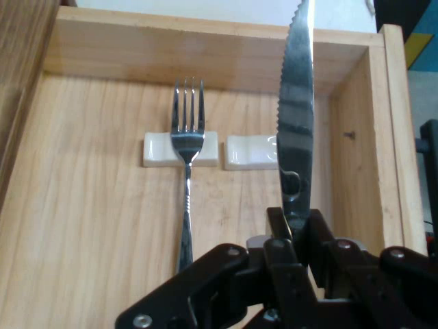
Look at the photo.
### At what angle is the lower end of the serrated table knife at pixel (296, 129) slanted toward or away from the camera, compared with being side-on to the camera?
Away from the camera by 13°.

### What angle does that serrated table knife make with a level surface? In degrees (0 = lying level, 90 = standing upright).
39°.

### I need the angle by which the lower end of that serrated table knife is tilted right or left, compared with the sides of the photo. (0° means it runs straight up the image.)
Left by 1°.

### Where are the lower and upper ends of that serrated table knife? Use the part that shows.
(294, 250) and (299, 0)

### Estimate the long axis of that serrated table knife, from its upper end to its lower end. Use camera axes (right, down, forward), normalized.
x=0.04, y=0.96, z=0.28

